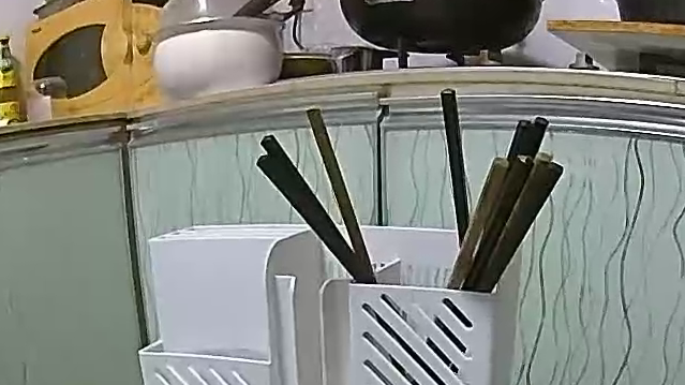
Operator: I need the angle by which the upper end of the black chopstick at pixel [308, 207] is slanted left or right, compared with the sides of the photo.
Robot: left by 37 degrees
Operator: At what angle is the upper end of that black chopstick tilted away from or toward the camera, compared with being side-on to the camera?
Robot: toward the camera by 15 degrees
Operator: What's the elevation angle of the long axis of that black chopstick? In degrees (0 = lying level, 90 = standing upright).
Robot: 56 degrees
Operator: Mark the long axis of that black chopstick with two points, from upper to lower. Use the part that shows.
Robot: [258, 141] and [357, 274]
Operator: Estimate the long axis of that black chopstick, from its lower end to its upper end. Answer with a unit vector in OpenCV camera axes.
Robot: x=-0.55, y=-0.80, z=-0.26
